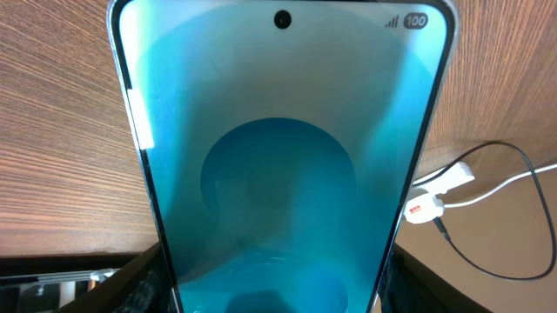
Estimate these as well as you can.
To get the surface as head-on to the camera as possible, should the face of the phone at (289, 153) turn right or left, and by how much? Turn it left by 3°.
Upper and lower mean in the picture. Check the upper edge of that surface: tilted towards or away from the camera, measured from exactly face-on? Towards the camera.
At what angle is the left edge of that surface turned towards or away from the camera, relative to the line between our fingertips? Towards the camera by 1°.
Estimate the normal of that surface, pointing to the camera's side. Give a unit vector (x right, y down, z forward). [0.02, 0.43, -0.90]
